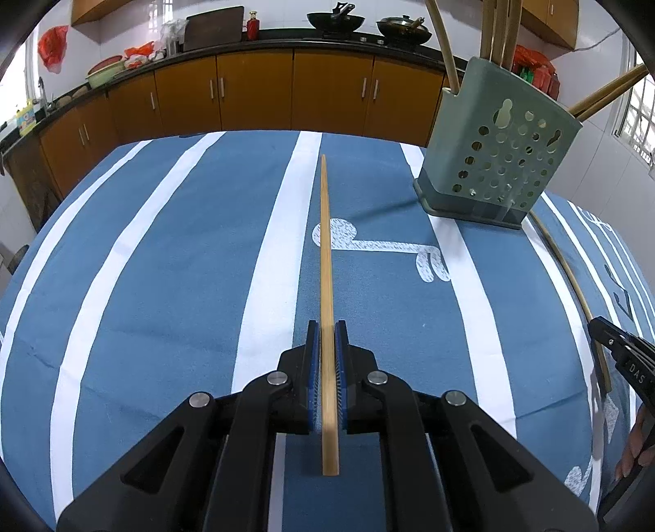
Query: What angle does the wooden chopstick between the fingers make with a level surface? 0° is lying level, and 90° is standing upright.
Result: 4°
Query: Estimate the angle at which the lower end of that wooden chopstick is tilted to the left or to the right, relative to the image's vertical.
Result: right by 1°
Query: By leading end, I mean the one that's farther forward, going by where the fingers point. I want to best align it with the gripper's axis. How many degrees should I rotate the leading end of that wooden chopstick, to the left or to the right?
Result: turn it right by 1°
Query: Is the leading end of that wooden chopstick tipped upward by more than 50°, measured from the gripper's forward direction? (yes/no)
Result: no
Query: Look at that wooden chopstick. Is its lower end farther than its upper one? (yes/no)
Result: no
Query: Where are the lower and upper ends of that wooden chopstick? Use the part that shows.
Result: (330, 475) and (323, 154)
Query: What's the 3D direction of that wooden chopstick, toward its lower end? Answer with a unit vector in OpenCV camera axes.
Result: [0.02, 0.73, -0.69]
